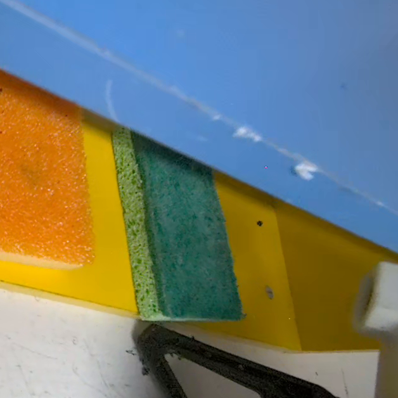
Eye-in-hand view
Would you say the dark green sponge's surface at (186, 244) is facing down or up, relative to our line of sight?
Up.
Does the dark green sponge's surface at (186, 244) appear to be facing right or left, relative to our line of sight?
Right.
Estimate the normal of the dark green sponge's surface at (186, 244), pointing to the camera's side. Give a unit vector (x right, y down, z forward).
[0.81, -0.30, -0.50]
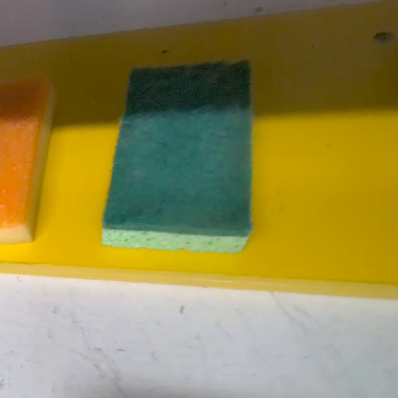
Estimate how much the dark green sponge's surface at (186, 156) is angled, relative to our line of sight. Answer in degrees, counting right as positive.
4
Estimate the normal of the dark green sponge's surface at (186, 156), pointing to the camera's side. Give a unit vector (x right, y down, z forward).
[0.09, -0.66, -0.74]
